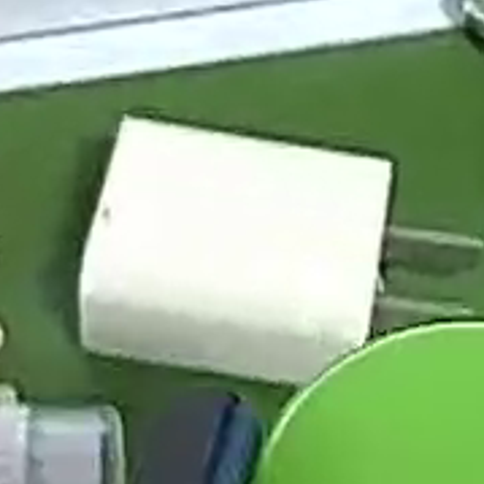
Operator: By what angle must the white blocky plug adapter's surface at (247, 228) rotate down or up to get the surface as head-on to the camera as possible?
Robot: Turn it 38° down
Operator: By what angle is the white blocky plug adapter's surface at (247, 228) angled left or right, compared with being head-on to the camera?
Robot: 5° right
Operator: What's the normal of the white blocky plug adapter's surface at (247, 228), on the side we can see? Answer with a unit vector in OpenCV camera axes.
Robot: [0.06, -0.61, -0.79]
